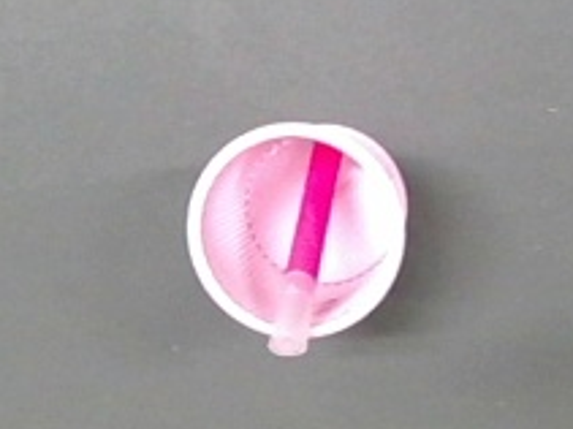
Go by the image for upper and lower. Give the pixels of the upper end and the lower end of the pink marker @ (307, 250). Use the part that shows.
(329, 144) and (284, 356)
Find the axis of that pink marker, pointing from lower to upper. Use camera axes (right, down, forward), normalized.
[0.18, -0.76, 0.62]
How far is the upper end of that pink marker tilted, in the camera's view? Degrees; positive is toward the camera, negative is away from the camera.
-37
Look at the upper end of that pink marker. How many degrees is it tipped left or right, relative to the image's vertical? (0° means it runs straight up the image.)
12 deg right.
